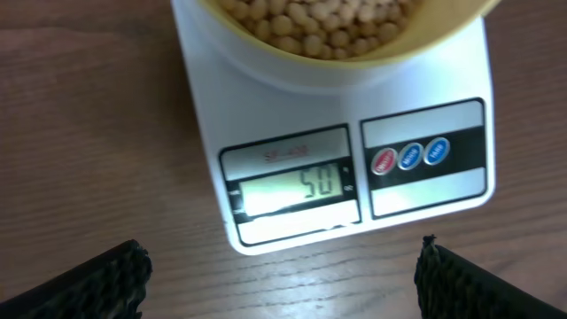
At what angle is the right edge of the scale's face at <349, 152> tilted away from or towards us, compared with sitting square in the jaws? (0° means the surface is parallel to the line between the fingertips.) 4° away from us
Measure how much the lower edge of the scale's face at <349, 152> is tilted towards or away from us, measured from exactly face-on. 10° away from us
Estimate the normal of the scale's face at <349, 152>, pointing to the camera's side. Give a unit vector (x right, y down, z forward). (0.07, 0.19, -0.98)
